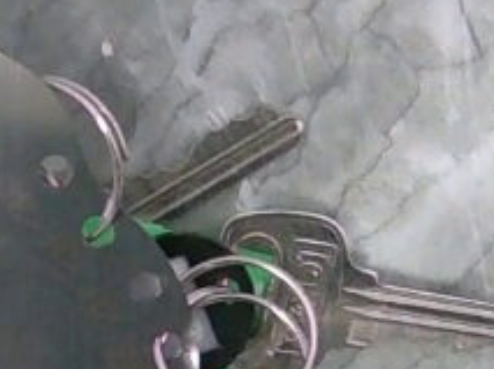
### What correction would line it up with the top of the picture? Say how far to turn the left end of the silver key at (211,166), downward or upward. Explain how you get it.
Ends: left (127,216); right (299,114)
Result: turn it 30° upward

